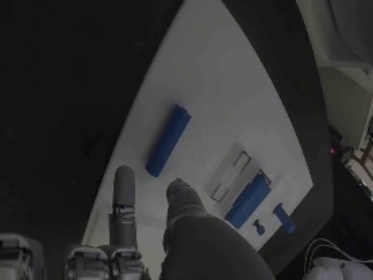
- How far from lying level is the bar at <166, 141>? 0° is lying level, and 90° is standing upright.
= 2 deg.
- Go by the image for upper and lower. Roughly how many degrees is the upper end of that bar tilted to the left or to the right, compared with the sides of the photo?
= 28 deg right.
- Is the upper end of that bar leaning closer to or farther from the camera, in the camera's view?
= Closer.
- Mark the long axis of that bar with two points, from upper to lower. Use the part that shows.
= <183, 109> and <149, 173>
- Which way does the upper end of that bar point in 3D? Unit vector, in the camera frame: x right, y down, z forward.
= x=0.57, y=-0.82, z=-0.10
